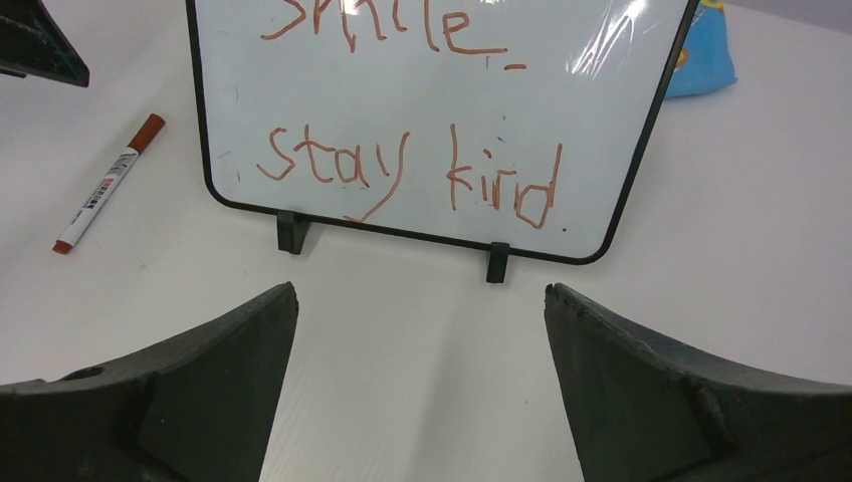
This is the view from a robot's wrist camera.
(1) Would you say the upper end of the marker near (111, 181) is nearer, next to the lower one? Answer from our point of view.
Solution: no
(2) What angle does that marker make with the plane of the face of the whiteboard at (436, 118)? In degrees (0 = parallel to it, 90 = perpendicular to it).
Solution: 53°
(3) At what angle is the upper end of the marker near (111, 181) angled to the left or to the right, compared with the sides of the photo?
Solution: 37° to the right
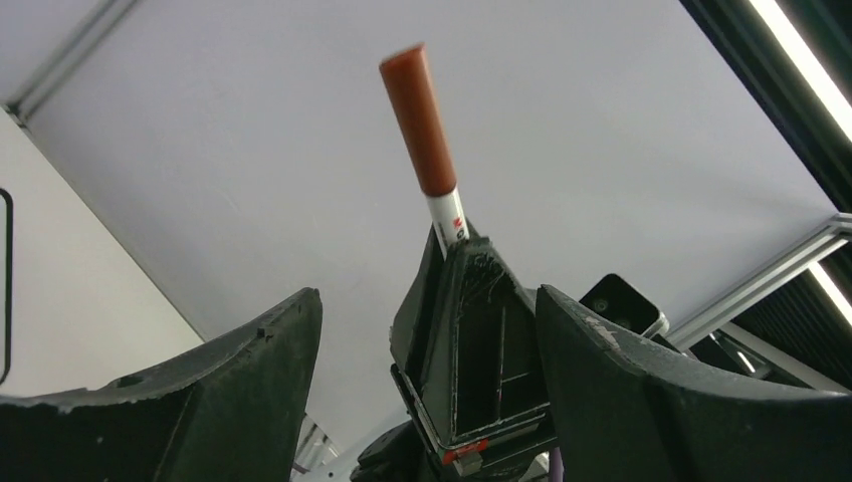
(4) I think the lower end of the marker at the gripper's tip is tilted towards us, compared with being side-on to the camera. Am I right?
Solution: no
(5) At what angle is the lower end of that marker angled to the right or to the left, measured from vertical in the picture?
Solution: 17° to the right
